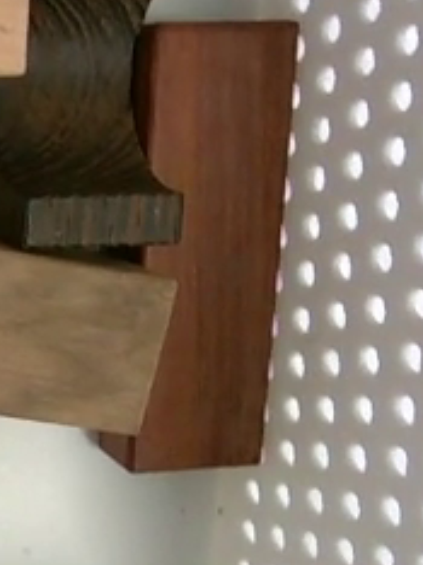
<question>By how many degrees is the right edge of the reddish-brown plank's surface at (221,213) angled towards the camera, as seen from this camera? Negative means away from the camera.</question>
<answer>-43</answer>
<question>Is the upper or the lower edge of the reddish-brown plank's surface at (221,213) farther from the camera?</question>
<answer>the lower edge</answer>
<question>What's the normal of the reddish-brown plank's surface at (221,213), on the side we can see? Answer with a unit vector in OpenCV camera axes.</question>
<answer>(0.67, 0.16, -0.73)</answer>
